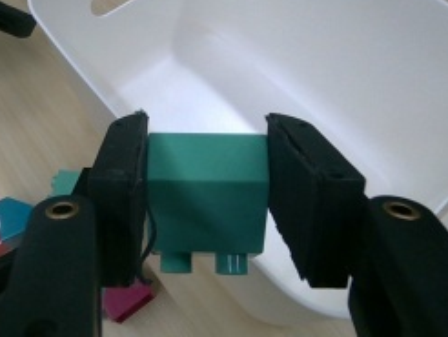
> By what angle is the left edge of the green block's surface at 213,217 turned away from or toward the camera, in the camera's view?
2 degrees toward the camera.
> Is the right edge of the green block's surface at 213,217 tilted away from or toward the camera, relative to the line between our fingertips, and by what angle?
4 degrees toward the camera.
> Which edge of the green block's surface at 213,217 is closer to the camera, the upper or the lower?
The upper edge.
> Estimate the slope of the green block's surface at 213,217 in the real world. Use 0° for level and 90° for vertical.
47 degrees.
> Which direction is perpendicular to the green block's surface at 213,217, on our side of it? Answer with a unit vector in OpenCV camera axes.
(0.06, 0.39, -0.92)
